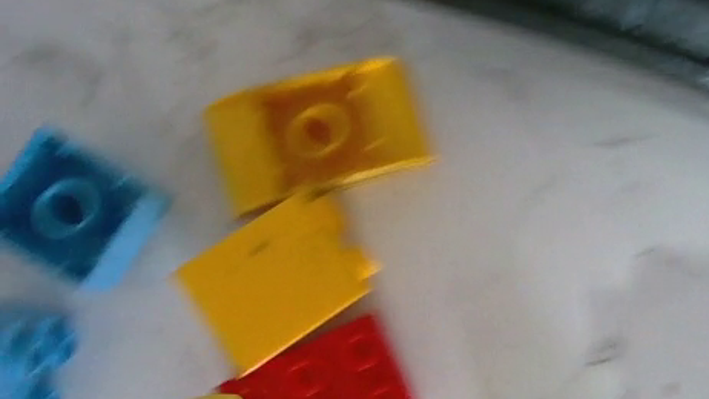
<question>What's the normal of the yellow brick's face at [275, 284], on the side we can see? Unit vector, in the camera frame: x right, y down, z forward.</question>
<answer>(-0.02, -0.12, -0.99)</answer>
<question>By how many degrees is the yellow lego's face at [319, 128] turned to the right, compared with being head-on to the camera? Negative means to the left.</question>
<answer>-3</answer>
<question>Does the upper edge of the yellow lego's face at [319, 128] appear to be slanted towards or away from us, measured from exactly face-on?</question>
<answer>away</answer>
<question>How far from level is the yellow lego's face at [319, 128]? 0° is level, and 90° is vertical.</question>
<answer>3°</answer>
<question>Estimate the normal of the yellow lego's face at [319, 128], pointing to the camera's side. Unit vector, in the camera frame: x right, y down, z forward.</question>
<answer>(0.00, -0.18, -0.98)</answer>
